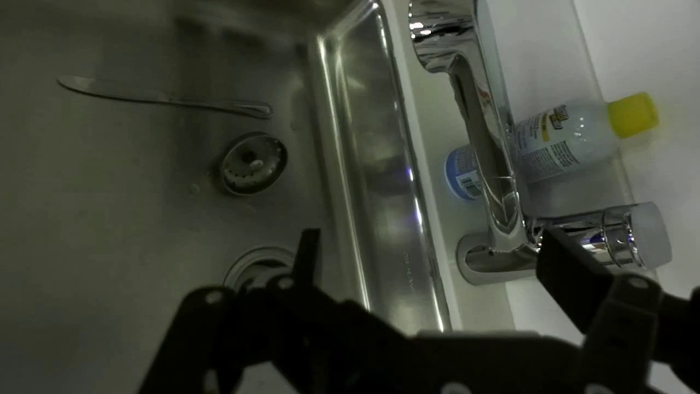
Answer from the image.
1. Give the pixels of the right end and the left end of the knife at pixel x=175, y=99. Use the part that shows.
x=273, y=114 and x=56, y=81
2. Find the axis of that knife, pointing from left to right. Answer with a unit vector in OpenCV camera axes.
x=0.80, y=0.01, z=0.61
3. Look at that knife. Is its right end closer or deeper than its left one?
deeper
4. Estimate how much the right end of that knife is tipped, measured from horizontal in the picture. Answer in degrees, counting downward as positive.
8
